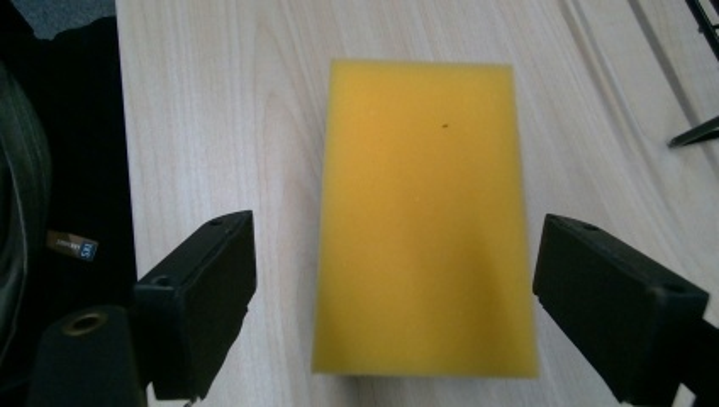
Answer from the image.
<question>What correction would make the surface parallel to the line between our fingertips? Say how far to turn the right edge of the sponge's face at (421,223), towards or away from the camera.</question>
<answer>0 degrees</answer>
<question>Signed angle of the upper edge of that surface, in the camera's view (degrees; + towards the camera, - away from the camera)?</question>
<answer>-12</answer>
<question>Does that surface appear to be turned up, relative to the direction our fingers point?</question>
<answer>yes</answer>
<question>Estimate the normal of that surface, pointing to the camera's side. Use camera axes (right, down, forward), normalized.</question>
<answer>x=0.00, y=-0.26, z=-0.97</answer>
